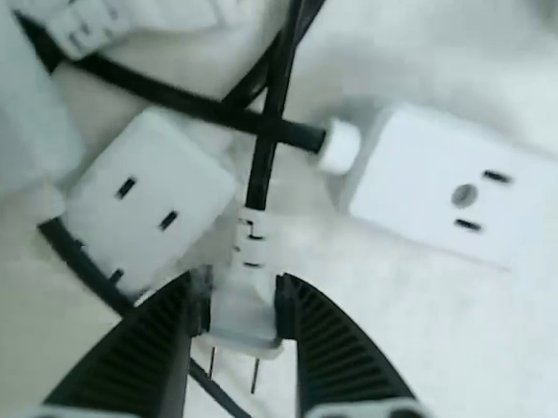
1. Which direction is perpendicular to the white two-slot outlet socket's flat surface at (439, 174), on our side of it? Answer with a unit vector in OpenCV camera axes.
x=0.08, y=0.37, z=-0.93
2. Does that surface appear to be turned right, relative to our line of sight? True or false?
true
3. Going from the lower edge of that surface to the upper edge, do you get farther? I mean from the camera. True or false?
false
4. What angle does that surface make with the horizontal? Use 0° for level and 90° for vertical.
4°
